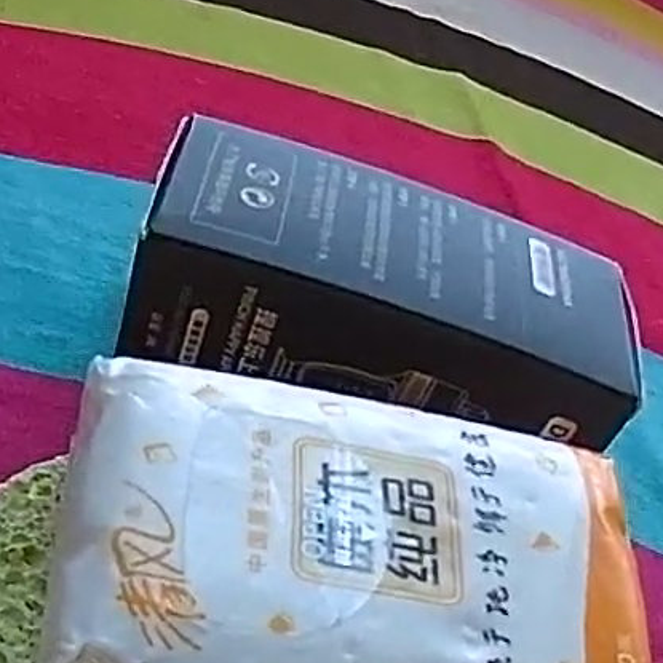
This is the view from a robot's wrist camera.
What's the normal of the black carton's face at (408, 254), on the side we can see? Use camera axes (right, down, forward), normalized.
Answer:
[0.31, -0.67, -0.67]
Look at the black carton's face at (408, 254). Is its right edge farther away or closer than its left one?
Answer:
Farther away.
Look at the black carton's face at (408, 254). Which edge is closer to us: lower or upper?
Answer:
Lower.
